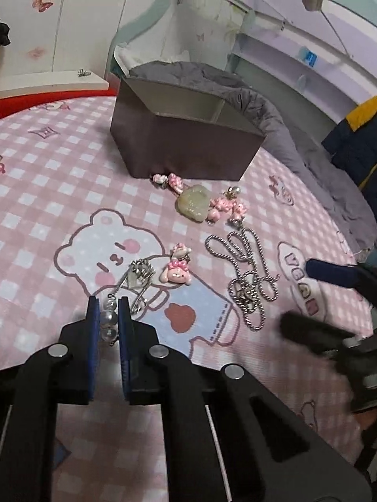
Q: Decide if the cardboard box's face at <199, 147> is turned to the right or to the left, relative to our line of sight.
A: To the right.
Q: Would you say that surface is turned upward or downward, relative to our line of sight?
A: Downward.
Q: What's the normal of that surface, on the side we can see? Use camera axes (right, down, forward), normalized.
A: x=0.38, y=0.84, z=-0.40
